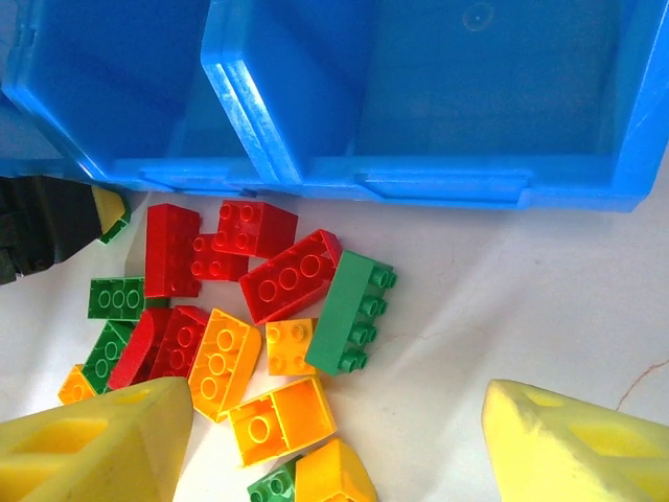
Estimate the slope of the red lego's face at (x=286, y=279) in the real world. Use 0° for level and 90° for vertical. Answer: 3°
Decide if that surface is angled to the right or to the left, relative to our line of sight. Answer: left
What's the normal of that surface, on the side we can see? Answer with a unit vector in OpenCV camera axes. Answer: [-0.42, -0.16, -0.89]
